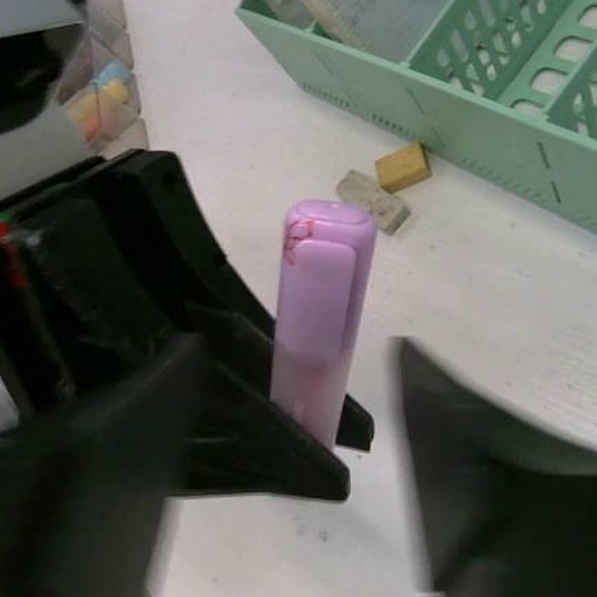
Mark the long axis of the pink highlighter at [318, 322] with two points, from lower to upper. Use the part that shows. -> [302, 445] and [333, 201]
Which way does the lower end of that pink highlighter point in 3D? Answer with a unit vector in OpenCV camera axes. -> (-0.08, 0.81, 0.58)
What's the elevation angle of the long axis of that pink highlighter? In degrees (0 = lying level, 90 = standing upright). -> 41°
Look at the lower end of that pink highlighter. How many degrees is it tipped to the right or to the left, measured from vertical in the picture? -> 7° left
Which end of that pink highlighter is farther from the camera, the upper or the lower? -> Lower
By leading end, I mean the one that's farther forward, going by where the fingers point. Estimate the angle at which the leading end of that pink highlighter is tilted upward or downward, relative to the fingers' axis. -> 73° up
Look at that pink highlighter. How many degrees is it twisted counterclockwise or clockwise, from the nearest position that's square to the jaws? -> 6° CW
